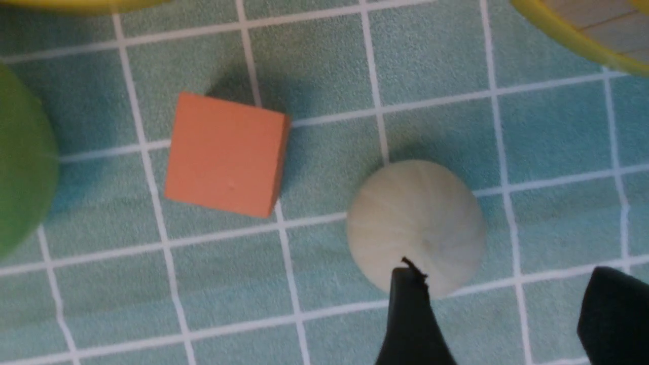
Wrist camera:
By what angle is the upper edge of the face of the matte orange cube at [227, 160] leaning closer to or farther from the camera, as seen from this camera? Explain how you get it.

Normal (right, down, forward): (0.03, 0.11, -0.99)
Result: 3° closer.

